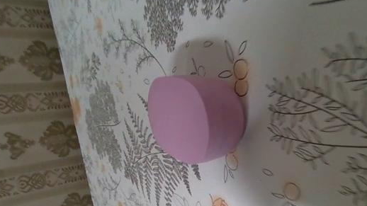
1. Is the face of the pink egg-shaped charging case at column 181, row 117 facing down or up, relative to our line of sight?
down
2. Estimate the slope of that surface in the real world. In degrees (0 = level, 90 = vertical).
2°
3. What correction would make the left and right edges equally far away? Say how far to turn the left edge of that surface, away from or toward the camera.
turn it toward the camera by 59°
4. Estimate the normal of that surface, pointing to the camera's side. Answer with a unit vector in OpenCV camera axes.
x=-0.85, y=0.11, z=-0.52
